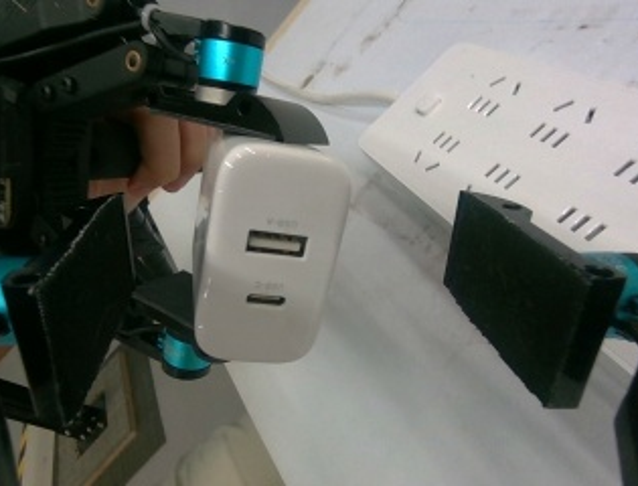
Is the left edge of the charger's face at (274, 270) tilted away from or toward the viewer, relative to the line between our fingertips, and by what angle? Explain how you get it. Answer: Normal (right, down, forward): [0.17, 0.33, -0.93]
Line between the fingertips: [0.99, 0.01, 0.15]
Result: Toward the viewer by 2°
